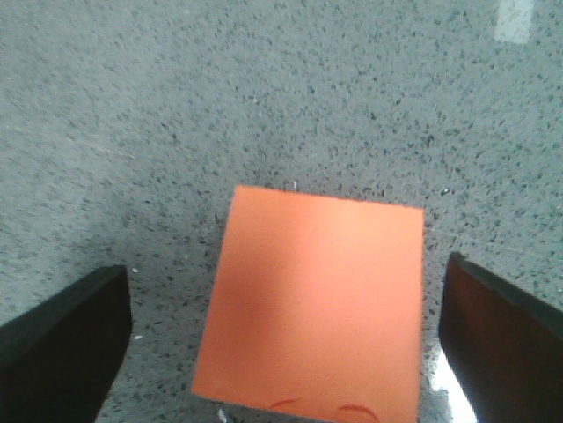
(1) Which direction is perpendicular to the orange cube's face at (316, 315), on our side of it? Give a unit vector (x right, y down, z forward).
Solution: x=-0.11, y=-0.32, z=-0.94
